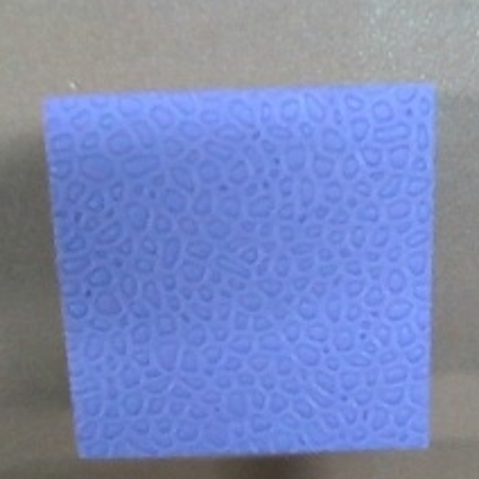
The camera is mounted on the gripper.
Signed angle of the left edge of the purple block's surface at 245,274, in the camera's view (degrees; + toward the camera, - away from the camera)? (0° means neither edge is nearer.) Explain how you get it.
Normal (right, down, forward): (-0.07, 0.14, -0.99)
Result: -4
